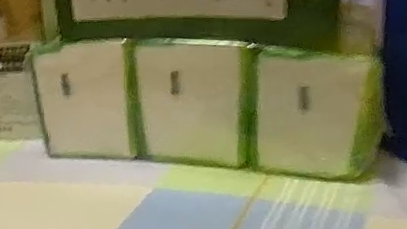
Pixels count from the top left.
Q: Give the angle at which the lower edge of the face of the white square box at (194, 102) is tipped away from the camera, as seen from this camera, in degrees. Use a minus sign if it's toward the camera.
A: 18
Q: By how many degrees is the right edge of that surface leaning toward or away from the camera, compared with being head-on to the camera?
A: 17 degrees toward.
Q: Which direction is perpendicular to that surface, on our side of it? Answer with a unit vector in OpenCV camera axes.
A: (-0.26, 0.31, -0.91)
